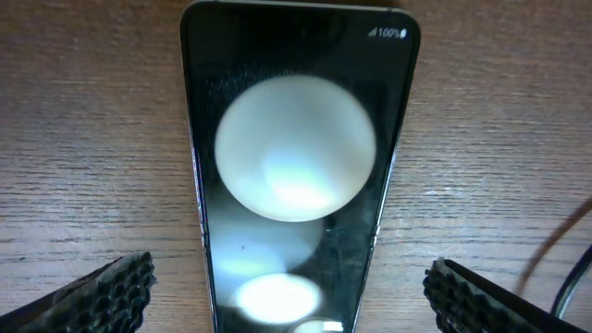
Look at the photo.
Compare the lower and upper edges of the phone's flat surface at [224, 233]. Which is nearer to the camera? The upper edge
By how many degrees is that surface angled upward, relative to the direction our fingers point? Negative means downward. -3
